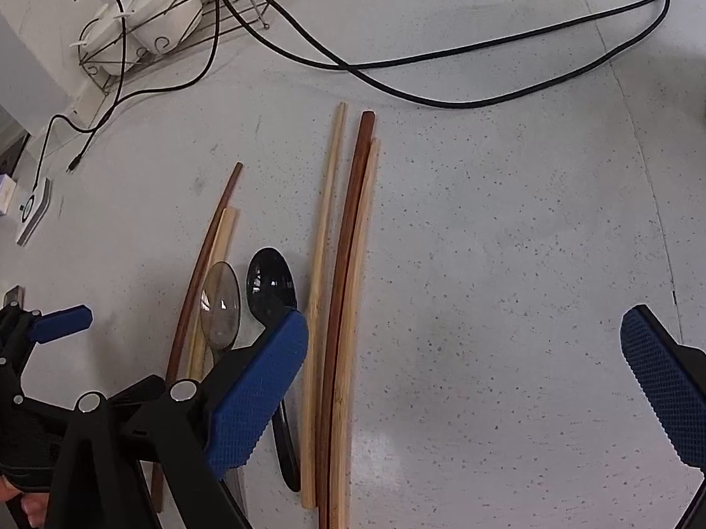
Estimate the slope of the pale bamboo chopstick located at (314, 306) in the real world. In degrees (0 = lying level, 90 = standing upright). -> 0 degrees
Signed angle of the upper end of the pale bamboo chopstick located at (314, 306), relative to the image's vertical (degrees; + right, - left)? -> 4
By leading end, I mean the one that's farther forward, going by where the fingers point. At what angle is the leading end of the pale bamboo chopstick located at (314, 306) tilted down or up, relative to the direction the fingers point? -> 47 degrees up
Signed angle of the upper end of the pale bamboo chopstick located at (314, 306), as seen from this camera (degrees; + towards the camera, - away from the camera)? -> -16
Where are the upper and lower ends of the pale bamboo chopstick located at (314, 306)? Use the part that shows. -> (344, 102) and (312, 508)
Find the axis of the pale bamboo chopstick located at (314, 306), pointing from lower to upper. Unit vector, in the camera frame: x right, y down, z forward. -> (0.08, -0.94, 0.32)
